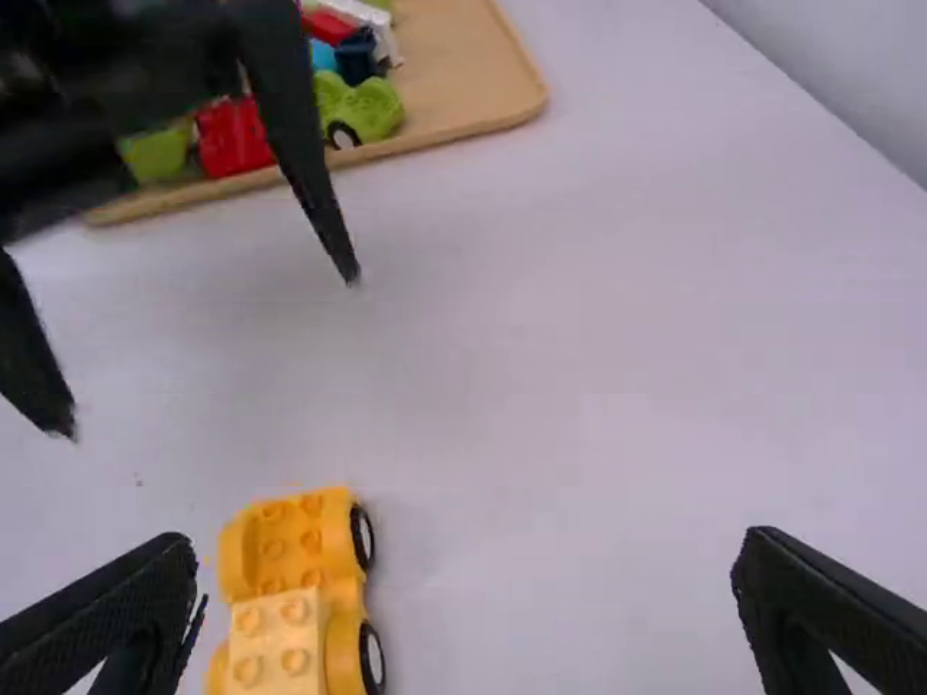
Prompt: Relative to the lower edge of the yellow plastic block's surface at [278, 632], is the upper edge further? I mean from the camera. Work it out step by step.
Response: Normal (right, down, forward): [-0.12, -0.64, -0.76]
Result: Yes.

